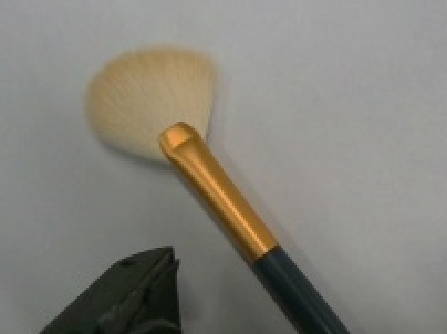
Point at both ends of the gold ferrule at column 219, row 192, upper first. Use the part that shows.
column 169, row 127 and column 265, row 253

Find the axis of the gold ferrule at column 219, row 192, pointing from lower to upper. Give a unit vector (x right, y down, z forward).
x=-0.58, y=-0.77, z=0.26

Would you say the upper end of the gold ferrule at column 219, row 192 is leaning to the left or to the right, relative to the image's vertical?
Left

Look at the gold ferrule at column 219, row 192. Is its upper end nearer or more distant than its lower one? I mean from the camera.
More distant

